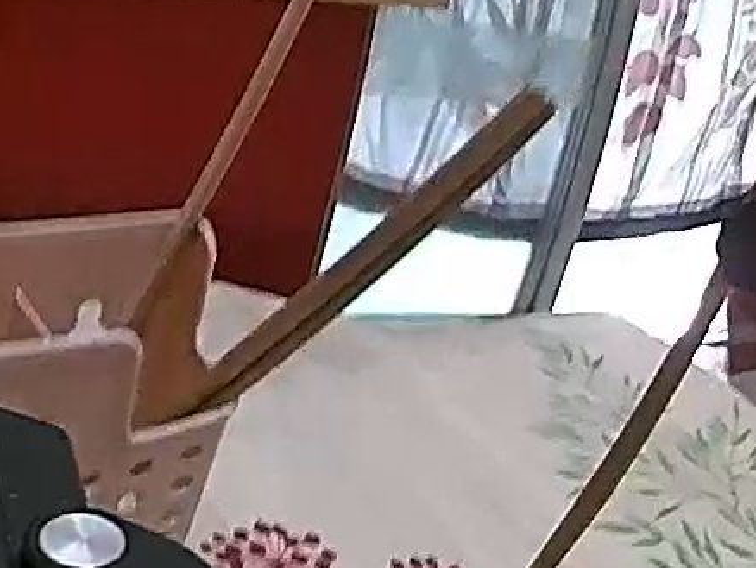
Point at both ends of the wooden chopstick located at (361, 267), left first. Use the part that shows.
(165, 428) and (544, 94)
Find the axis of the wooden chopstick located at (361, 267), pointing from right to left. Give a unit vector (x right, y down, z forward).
x=-0.73, y=0.61, z=0.30
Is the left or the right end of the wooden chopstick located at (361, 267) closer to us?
right
